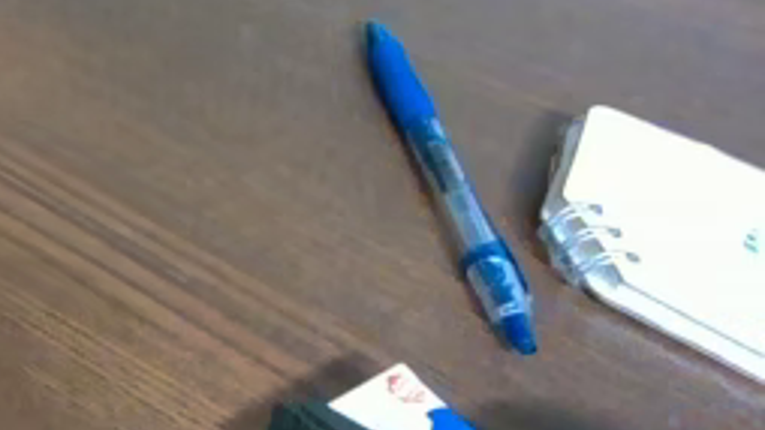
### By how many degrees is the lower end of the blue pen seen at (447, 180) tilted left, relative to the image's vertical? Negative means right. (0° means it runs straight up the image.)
-26

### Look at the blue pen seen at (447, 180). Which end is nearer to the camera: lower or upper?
Lower.

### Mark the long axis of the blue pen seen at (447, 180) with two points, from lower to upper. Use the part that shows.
(531, 353) and (370, 23)

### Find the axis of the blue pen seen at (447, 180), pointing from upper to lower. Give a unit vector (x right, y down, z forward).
(0.25, 0.76, -0.59)

